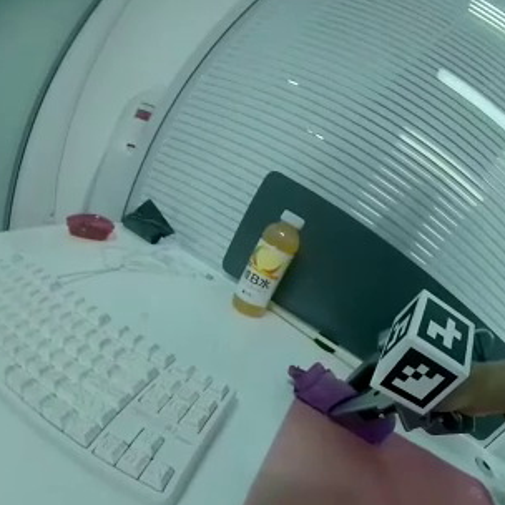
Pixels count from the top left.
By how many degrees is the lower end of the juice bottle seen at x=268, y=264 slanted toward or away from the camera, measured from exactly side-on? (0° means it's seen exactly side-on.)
away from the camera by 8°

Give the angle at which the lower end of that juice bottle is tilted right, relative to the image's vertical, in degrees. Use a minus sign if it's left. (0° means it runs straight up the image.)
-28

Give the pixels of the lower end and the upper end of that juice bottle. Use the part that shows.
x=244, y=313 and x=295, y=215

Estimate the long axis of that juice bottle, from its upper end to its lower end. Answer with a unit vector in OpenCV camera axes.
x=-0.45, y=0.89, z=0.12

